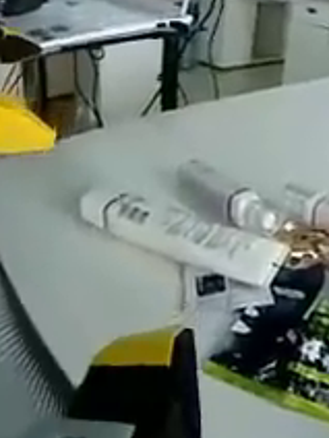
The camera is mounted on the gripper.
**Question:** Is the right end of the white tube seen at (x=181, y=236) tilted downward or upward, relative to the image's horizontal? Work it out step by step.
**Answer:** Ends: right (x=282, y=270); left (x=83, y=194)
Result: Down

